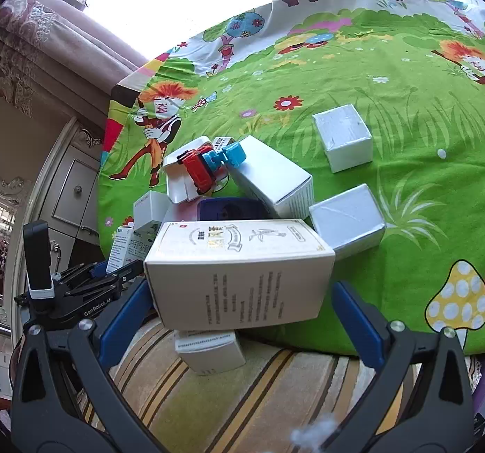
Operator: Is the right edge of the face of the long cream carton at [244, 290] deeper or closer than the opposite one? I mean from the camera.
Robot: Deeper
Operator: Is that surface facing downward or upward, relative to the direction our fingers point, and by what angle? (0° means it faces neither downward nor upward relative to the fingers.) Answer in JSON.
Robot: {"direction": "down", "degrees": 5}
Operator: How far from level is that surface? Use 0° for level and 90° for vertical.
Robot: 57°
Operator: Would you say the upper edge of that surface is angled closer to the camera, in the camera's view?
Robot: Yes
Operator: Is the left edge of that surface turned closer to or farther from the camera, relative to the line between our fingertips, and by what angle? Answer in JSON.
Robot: {"direction": "closer", "degrees": 7}
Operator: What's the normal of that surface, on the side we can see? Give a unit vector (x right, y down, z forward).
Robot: (0.13, 0.38, -0.91)
